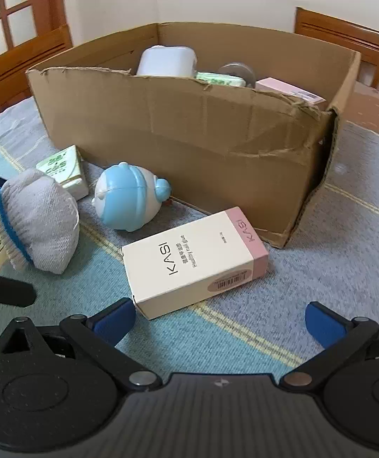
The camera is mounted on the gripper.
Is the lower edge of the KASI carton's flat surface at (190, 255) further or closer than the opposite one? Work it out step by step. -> Normal (right, down, forward): x=-0.12, y=-0.60, z=-0.79
Result: Closer.
